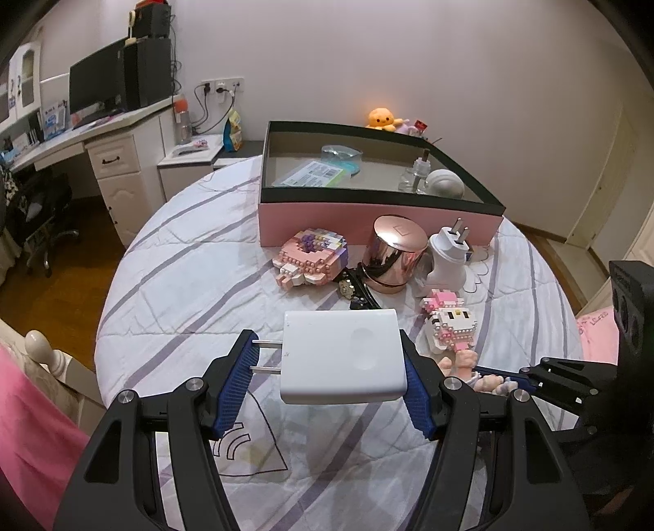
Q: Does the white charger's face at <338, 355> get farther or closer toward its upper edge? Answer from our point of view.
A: farther
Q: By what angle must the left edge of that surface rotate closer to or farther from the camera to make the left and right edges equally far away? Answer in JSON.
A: {"turn": "farther", "degrees": 3}
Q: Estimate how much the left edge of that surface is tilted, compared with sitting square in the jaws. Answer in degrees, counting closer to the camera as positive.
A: -1
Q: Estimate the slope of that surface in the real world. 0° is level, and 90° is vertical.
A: 8 deg
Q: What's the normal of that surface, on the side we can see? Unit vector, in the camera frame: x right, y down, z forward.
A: x=0.02, y=-0.63, z=-0.77
